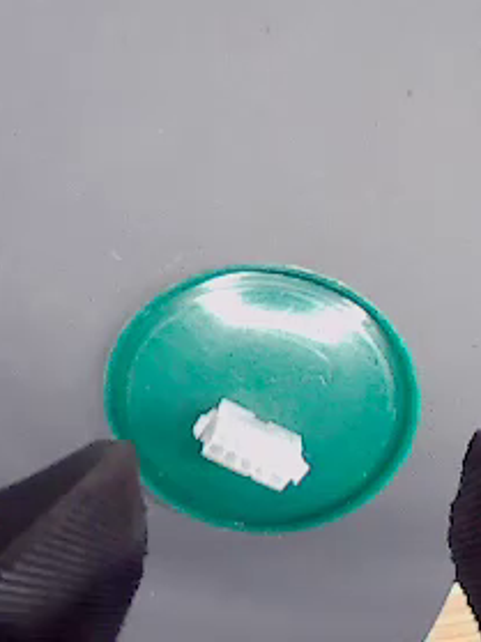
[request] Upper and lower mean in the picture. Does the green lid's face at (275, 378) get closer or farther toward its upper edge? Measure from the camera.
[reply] Closer
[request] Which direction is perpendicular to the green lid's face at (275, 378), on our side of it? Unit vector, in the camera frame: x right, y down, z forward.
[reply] x=-0.02, y=0.12, z=-0.99
